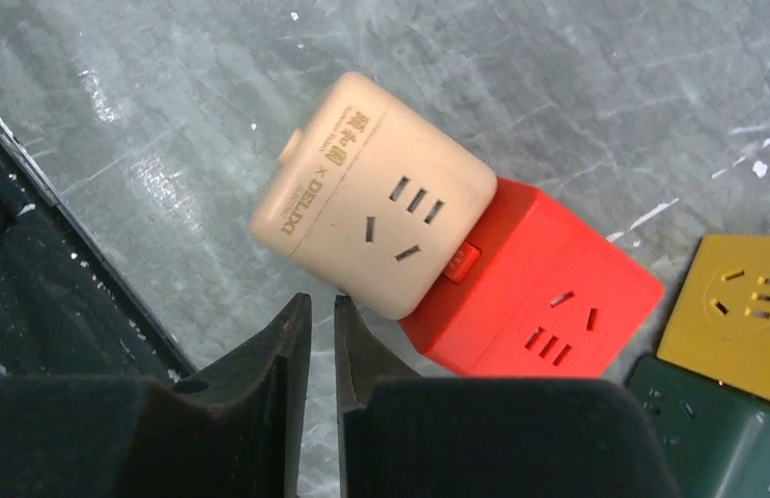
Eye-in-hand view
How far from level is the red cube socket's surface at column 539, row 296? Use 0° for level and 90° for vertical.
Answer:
6°
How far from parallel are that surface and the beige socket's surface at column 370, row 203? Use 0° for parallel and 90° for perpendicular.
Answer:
3°
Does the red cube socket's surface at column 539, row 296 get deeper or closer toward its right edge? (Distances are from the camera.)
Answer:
deeper
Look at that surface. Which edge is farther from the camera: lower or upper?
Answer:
lower
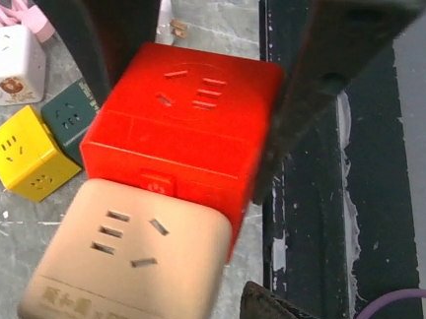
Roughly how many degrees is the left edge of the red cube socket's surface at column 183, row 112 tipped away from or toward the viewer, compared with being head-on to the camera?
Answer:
0°
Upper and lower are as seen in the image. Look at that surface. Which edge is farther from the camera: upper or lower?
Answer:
upper
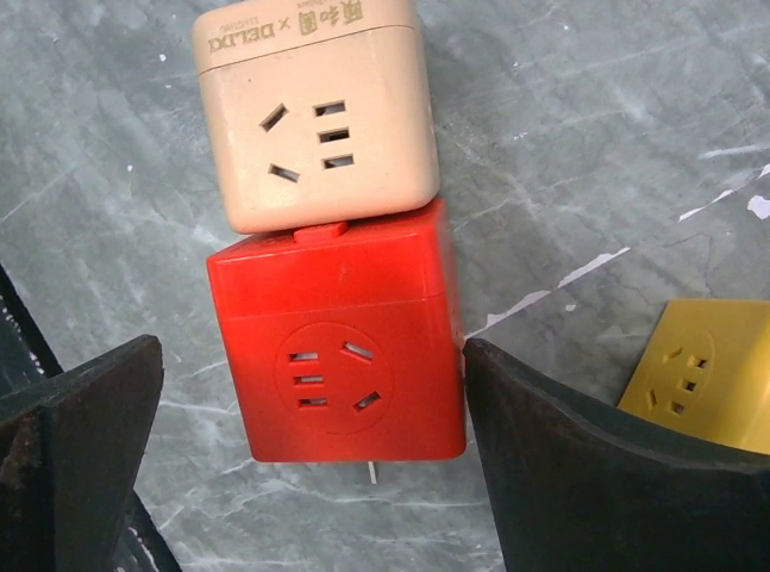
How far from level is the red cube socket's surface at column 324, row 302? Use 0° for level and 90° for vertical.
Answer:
7°
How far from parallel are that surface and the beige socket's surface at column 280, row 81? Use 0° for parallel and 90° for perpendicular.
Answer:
4°
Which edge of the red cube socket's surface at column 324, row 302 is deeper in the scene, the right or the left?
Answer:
left
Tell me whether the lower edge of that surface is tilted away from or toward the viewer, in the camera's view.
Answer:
away
